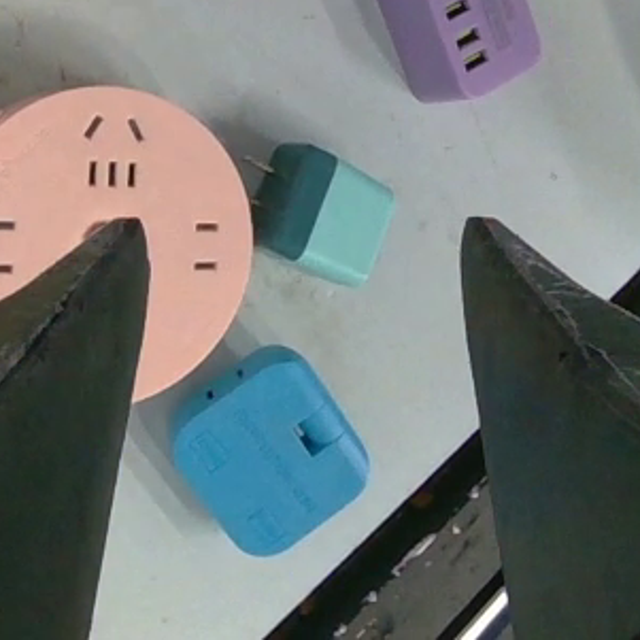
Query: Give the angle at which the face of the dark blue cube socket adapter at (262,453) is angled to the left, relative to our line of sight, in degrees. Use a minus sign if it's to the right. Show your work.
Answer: Normal (right, down, forward): (0.29, 0.29, -0.91)
Result: -15
